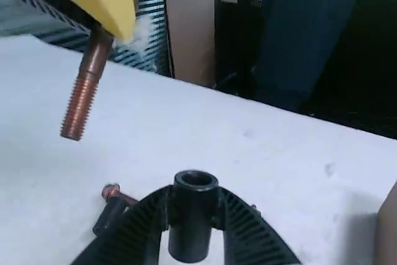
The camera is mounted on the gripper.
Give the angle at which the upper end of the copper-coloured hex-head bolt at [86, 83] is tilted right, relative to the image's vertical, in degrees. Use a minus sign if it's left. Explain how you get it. Ends: upper [104, 27]; lower [69, 138]
Result: 17
